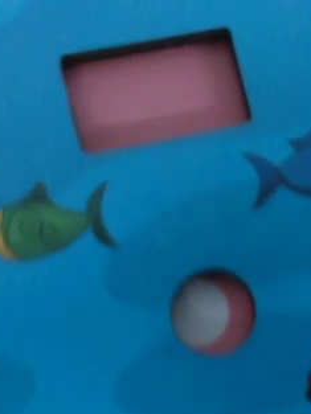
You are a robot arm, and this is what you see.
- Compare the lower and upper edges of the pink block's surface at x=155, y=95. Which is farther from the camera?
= The upper edge
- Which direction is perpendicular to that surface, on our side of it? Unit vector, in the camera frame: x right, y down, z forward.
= (0.01, -0.16, -0.99)
